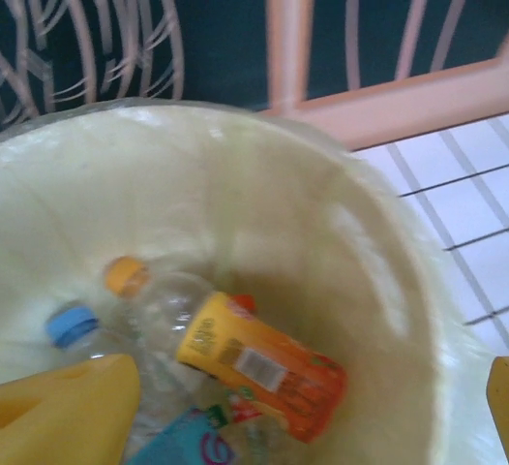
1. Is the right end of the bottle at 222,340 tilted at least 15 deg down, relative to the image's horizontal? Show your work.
Ends: right 334,413; left 109,265
Result: yes
